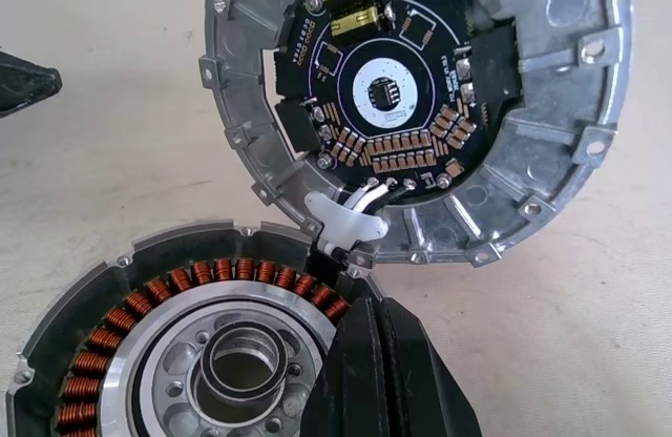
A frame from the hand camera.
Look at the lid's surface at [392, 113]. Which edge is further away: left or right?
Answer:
left
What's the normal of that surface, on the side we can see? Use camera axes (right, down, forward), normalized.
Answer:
[-0.30, 0.35, -0.89]
